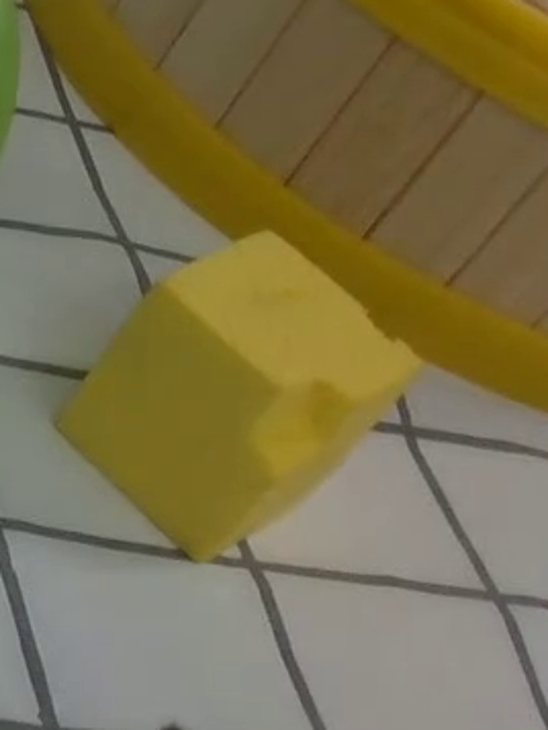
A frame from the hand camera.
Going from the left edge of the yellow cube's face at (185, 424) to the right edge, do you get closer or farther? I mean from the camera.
Closer

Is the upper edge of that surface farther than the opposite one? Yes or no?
No

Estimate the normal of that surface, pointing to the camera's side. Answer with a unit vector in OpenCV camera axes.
x=-0.47, y=0.26, z=-0.84

